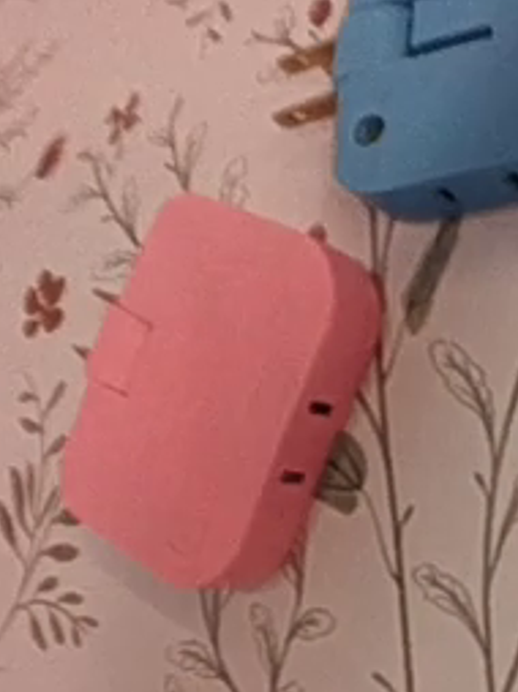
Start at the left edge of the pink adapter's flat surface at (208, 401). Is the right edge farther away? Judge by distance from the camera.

Nope.

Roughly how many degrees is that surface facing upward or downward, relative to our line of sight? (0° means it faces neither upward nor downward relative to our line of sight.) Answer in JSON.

{"direction": "up", "degrees": 11}

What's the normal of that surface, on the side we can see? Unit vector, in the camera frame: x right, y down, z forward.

x=-0.62, y=-0.20, z=-0.76

